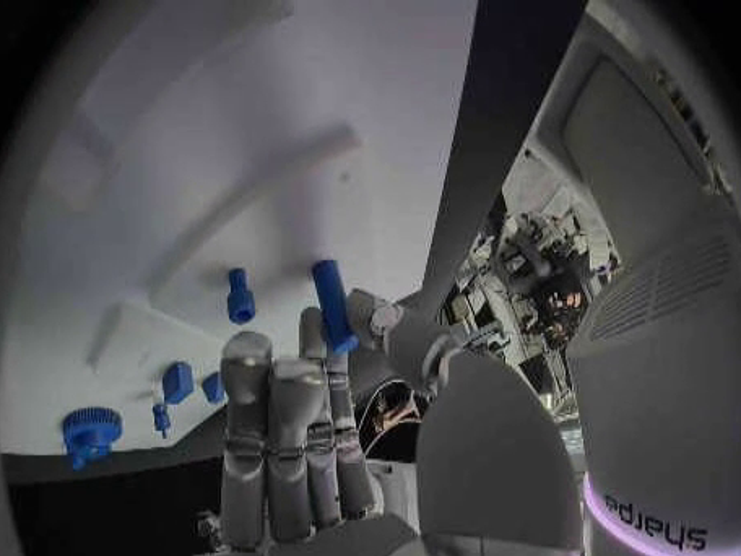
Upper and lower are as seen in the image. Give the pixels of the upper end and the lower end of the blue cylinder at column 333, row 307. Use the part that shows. column 322, row 260 and column 345, row 352
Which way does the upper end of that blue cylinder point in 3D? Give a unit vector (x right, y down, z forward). [-0.31, -0.85, 0.42]
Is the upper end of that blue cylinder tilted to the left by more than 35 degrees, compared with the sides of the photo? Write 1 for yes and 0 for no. 0
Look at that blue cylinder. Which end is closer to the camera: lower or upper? Lower
